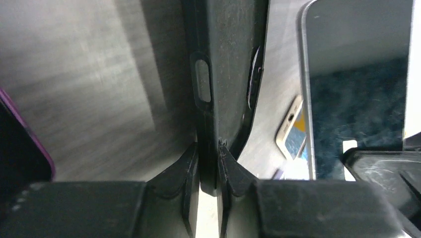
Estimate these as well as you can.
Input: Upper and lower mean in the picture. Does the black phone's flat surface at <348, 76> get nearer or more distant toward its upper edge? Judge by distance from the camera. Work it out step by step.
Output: Normal (right, down, forward): (0.01, 0.35, -0.94)
Result: Nearer
